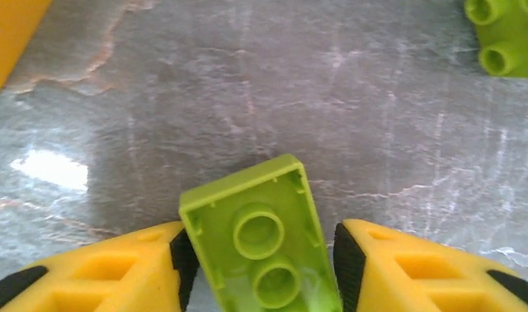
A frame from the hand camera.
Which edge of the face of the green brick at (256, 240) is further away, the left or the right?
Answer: The right edge.
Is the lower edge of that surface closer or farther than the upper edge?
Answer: Farther.
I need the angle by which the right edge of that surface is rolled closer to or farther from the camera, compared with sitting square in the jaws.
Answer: Farther from the camera by 13°.
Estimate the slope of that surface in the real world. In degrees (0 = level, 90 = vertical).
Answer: 1°.
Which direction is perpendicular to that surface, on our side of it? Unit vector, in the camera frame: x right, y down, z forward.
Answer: x=0.21, y=0.27, z=-0.94
